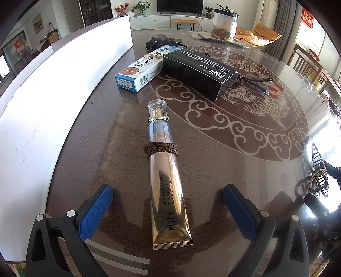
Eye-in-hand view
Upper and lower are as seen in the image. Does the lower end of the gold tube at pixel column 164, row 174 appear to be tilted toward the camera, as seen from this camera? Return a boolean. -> true
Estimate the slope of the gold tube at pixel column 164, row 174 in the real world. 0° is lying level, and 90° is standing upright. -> 5 degrees
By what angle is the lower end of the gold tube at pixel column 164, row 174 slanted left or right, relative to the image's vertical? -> 6 degrees right
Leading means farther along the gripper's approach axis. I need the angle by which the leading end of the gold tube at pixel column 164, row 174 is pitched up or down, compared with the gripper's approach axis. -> 53 degrees up
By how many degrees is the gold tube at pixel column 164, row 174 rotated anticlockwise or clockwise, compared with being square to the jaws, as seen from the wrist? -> 8 degrees anticlockwise
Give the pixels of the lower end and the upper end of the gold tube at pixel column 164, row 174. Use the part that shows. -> column 172, row 248 and column 157, row 99
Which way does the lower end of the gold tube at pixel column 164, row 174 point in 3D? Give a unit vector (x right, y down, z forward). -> [0.11, 0.90, -0.43]
